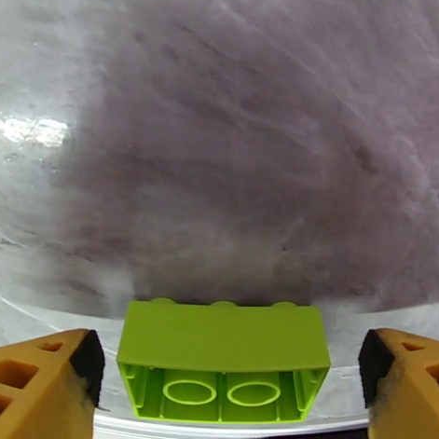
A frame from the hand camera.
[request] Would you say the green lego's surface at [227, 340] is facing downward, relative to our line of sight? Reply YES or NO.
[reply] NO
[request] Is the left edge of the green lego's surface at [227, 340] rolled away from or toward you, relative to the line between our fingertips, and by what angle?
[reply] 3 degrees toward me
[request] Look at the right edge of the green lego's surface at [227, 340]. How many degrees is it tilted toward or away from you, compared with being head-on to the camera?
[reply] 3 degrees away from me
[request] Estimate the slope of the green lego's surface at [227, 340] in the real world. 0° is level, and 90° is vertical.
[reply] 88 degrees
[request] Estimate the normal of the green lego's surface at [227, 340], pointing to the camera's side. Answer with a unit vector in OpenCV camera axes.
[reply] x=0.03, y=-0.78, z=-0.63
